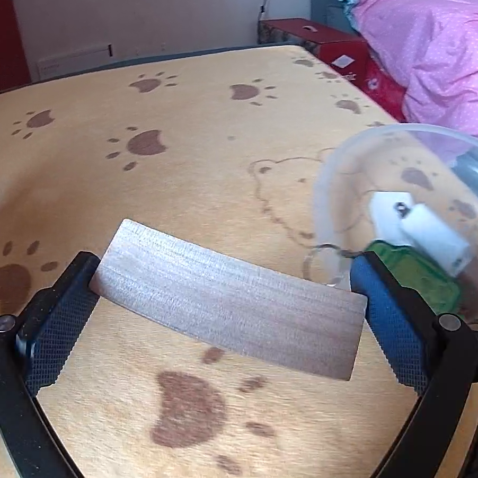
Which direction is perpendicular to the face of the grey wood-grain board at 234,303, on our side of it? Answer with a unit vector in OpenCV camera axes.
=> [0.03, -0.37, -0.93]
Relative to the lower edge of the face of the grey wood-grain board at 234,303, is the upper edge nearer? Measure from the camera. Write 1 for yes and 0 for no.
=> 0
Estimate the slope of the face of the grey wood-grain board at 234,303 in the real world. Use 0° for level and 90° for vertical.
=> 17°
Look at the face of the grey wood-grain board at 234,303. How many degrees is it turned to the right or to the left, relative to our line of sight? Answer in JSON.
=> {"direction": "right", "degrees": 1}
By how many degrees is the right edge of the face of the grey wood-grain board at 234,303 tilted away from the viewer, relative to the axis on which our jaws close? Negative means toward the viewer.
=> 0
